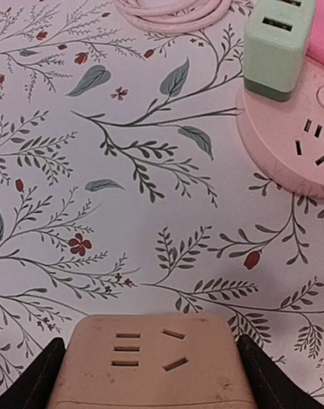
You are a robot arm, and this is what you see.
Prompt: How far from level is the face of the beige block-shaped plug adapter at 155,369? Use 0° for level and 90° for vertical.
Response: 64 deg

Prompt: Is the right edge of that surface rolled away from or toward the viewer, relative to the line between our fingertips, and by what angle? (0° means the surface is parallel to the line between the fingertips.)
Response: 1 deg toward the viewer

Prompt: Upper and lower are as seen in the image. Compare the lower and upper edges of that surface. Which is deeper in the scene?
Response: the upper edge

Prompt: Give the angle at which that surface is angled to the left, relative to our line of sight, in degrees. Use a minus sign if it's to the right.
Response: 2

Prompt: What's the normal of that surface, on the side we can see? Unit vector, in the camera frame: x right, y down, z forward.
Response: [-0.02, -0.96, -0.29]

